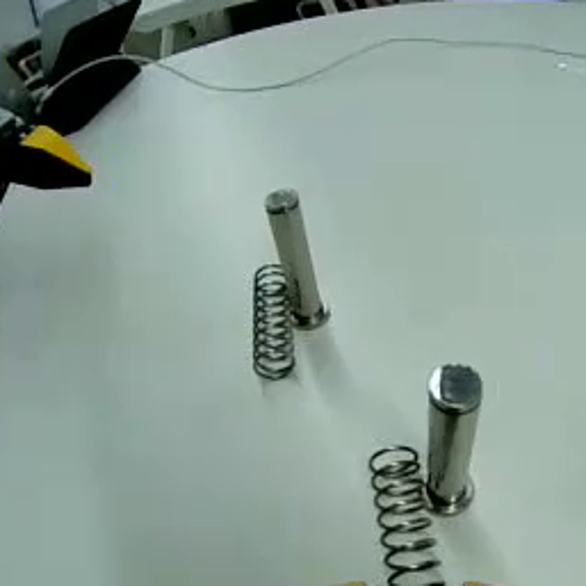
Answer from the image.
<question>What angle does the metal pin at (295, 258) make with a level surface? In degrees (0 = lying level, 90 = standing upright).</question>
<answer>88°</answer>
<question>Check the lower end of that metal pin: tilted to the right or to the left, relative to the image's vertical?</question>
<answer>right</answer>
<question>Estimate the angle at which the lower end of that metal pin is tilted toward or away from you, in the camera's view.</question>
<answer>39° away</answer>
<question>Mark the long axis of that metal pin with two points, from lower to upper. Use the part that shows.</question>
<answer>(315, 326) and (278, 190)</answer>
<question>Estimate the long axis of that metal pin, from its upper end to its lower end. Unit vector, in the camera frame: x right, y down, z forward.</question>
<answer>x=0.22, y=0.71, z=0.67</answer>
